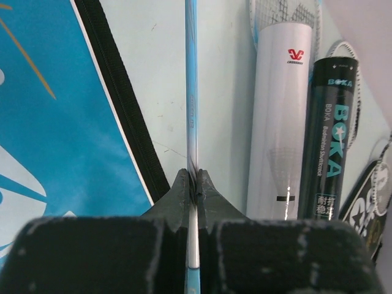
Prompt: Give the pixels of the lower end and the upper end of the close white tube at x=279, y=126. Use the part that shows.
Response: x=270, y=221 and x=288, y=22

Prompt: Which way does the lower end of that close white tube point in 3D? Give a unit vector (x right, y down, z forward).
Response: [-0.07, 1.00, 0.07]

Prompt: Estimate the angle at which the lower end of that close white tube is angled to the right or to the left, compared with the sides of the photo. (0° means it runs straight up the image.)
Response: 5° left

